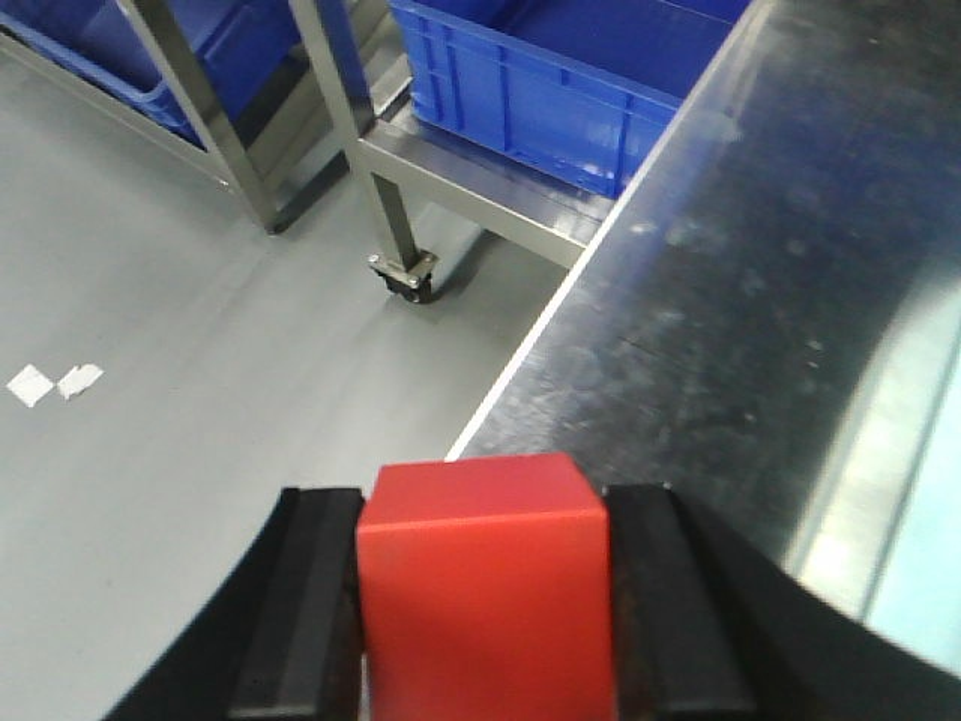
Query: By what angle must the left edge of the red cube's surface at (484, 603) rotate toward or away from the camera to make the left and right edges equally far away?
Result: turn it 4 degrees away from the camera
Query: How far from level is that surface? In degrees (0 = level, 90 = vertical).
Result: 48 degrees
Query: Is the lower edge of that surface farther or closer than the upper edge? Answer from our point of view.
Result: farther
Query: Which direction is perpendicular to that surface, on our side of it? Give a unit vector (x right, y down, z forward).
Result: (0.05, 0.30, -0.95)
